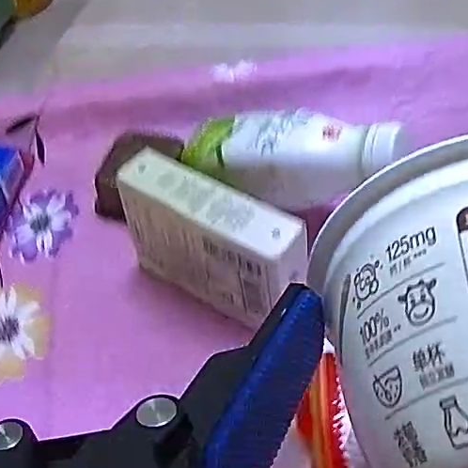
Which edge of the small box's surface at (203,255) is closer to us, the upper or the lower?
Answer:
Upper
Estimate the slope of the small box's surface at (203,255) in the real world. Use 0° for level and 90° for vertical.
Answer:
83°
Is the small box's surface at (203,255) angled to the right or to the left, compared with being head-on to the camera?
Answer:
Left
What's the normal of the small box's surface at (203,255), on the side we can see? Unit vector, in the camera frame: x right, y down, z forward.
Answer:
[-0.58, 0.59, -0.56]
